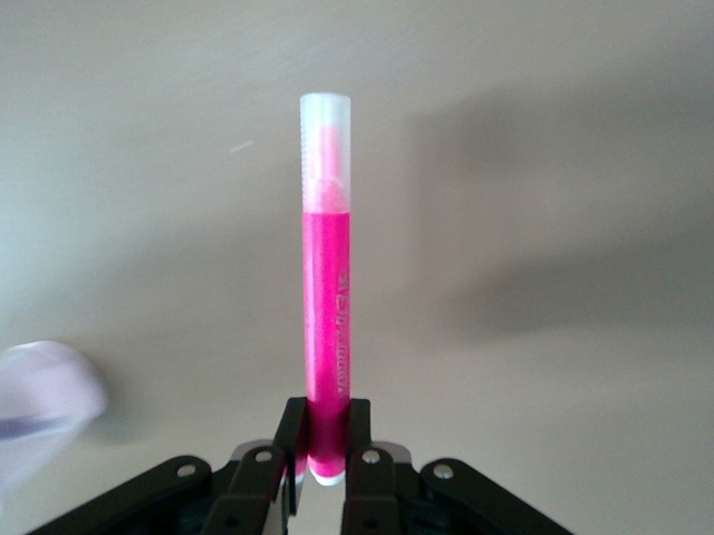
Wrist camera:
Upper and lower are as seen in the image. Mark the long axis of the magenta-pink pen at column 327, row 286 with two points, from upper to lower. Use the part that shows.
column 327, row 94 and column 328, row 484
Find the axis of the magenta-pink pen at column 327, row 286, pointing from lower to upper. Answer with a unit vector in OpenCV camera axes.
x=0.01, y=-0.98, z=-0.19
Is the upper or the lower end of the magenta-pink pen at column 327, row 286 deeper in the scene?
the lower end
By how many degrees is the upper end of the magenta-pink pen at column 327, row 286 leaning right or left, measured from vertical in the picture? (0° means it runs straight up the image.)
0 deg
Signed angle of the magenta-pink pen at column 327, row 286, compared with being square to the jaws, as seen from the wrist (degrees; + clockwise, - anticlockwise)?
1
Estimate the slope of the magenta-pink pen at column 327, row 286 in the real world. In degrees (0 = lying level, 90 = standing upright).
12 deg
